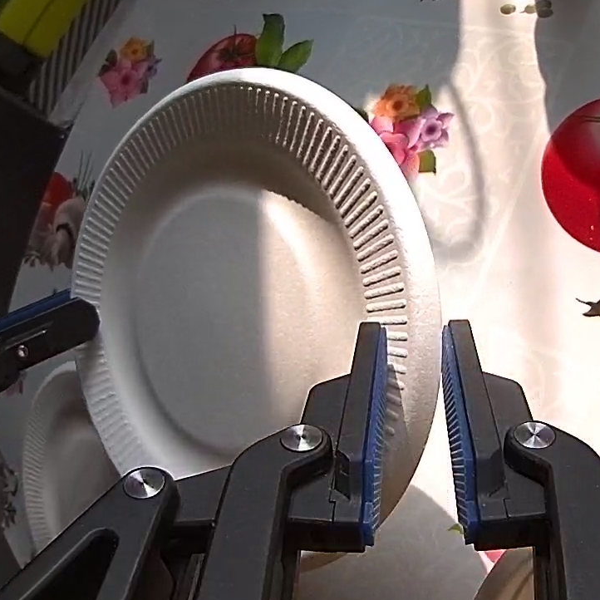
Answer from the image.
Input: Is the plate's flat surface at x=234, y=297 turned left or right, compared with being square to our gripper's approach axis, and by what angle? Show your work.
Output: Normal (right, down, forward): [-0.61, 0.00, -0.79]
Fingers: [0.19, -0.43, 0.88]
Result: 28 degrees left
